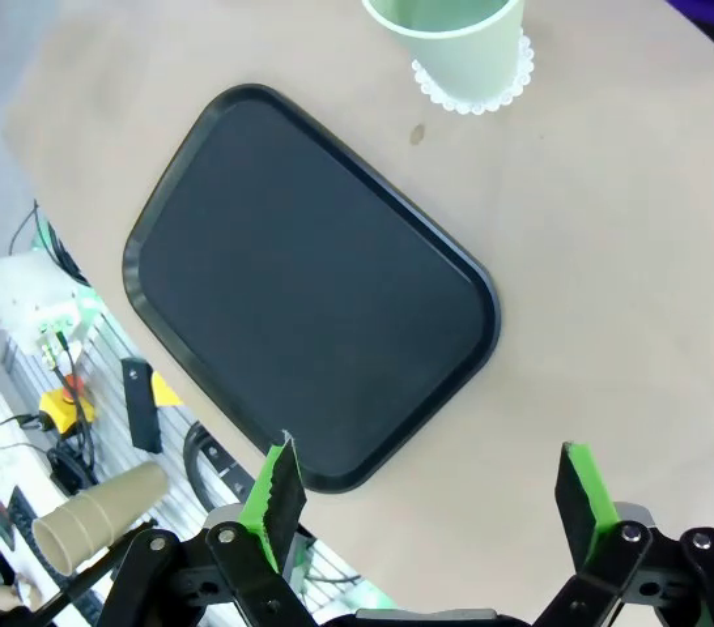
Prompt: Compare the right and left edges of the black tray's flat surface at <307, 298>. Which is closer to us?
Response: the right edge

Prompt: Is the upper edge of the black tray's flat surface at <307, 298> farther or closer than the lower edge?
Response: closer

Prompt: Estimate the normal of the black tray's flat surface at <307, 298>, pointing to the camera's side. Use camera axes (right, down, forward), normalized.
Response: x=-0.34, y=0.15, z=-0.93

